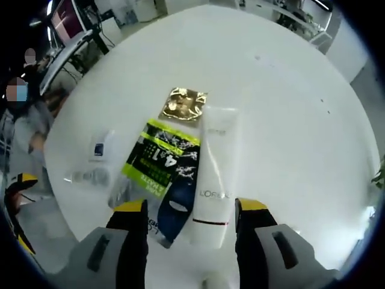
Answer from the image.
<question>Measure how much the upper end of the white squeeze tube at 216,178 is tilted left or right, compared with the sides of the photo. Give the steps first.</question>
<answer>Ends: upper 221,106; lower 205,247
Result: right by 6 degrees</answer>
